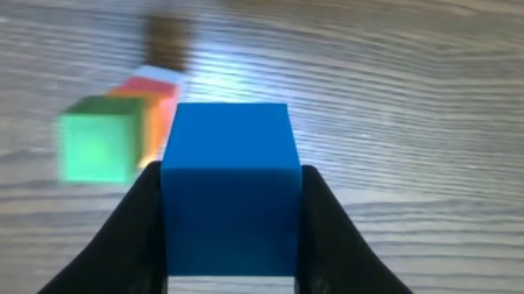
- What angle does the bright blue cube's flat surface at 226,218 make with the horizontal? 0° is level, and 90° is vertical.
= 4 degrees.
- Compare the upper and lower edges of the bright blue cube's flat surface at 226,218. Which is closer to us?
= The upper edge.
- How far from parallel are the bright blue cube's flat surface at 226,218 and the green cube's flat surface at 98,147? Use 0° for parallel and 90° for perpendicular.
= 4 degrees.
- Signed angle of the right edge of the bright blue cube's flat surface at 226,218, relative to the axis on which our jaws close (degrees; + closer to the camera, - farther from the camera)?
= -5
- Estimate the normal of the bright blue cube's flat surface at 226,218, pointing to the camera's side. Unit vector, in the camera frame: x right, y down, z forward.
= x=0.07, y=0.41, z=-0.91
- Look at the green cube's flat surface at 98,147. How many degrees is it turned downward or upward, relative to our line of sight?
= Downward by 21 degrees.
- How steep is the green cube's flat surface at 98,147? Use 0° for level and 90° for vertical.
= 2 degrees.
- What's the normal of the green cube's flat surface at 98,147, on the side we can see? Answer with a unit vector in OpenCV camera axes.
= x=0.04, y=0.35, z=-0.94
